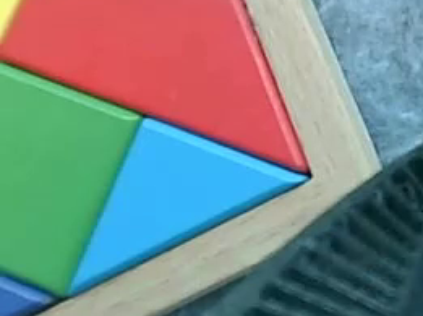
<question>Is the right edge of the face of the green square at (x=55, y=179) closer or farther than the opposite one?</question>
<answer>Closer.</answer>
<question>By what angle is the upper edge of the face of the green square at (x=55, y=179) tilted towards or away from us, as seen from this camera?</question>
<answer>Away by 1°.</answer>
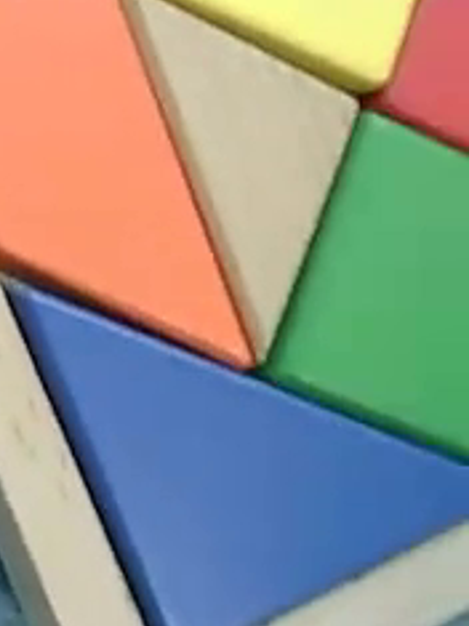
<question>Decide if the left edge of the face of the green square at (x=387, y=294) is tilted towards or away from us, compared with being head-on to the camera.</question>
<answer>Towards.</answer>
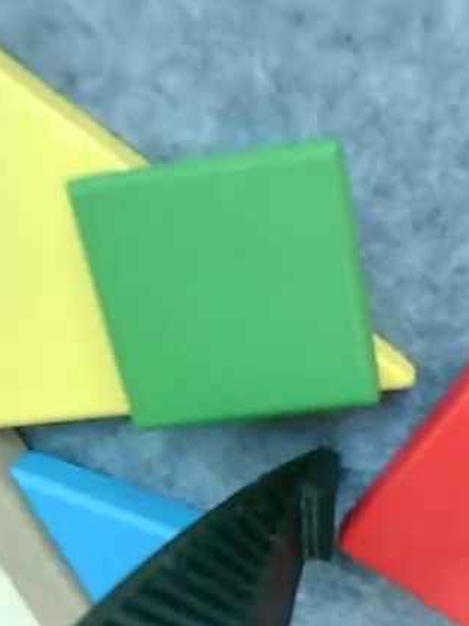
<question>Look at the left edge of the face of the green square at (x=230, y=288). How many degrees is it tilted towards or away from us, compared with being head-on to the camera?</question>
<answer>Away by 15°.</answer>
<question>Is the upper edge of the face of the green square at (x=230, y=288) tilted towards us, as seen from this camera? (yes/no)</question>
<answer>Yes.</answer>
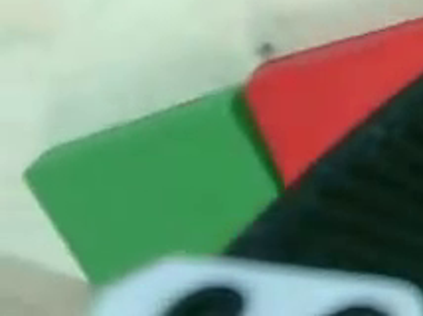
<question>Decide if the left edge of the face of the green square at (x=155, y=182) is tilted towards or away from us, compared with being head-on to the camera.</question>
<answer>Away.</answer>
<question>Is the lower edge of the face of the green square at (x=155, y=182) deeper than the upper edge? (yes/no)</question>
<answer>Yes.</answer>
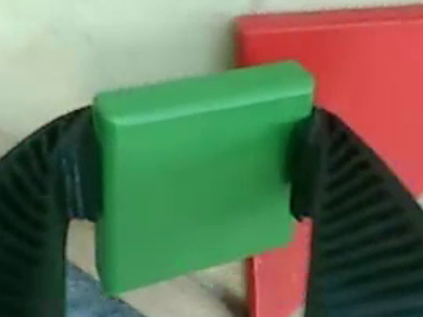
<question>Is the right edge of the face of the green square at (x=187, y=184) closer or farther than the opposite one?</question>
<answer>Farther.</answer>
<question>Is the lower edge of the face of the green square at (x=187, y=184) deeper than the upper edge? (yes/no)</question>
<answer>Yes.</answer>
